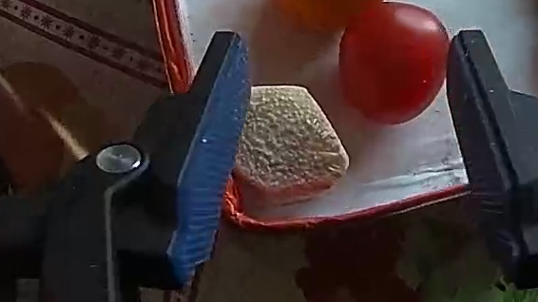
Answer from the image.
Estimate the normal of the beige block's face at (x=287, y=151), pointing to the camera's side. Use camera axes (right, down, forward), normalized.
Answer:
[-0.01, -0.11, -0.99]
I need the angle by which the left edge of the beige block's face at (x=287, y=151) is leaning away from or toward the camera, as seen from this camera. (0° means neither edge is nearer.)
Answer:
1° toward the camera
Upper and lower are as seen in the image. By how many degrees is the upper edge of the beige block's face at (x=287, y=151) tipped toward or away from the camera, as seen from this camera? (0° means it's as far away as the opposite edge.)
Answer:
6° away from the camera
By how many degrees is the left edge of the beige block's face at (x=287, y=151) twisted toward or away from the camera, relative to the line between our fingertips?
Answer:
6° toward the camera
